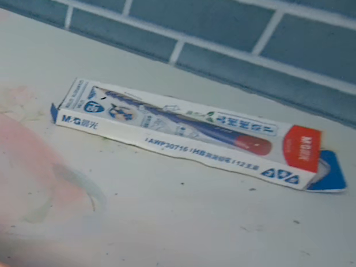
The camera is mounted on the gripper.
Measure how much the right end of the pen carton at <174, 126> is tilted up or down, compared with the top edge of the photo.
15 degrees down

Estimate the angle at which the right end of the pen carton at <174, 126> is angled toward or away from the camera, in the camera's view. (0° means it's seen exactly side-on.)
1 degree away from the camera

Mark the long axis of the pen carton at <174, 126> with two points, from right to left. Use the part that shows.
<324, 168> and <56, 94>

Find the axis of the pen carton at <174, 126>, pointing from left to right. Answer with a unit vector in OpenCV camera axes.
(0.93, 0.36, 0.03)

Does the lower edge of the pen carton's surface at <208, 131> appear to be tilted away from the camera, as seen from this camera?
Nope

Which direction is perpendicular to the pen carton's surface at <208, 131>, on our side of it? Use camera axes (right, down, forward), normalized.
(0.32, -0.79, -0.52)

